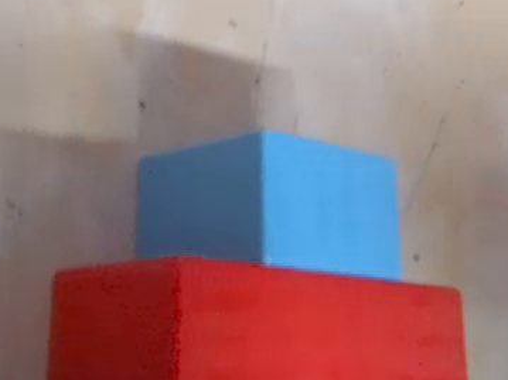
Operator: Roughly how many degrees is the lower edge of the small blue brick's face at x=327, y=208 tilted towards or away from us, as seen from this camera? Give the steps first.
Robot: Normal (right, down, forward): x=0.68, y=-0.10, z=-0.73
Result: 7° towards us
